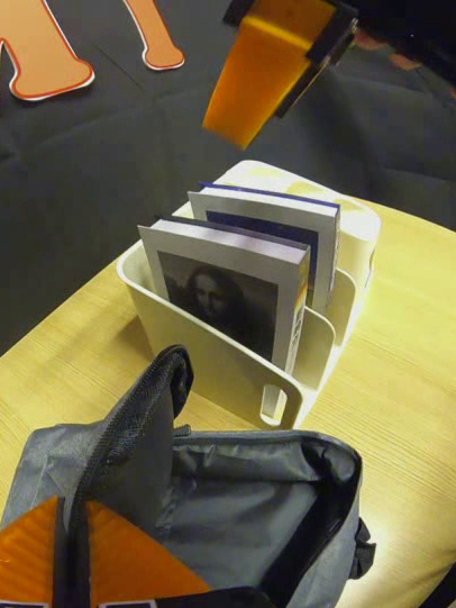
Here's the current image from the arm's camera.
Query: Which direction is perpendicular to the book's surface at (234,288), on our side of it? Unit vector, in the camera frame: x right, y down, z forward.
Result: (-0.54, 0.57, -0.62)
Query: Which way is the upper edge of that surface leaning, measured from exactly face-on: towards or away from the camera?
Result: towards
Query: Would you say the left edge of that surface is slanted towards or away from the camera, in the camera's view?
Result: away
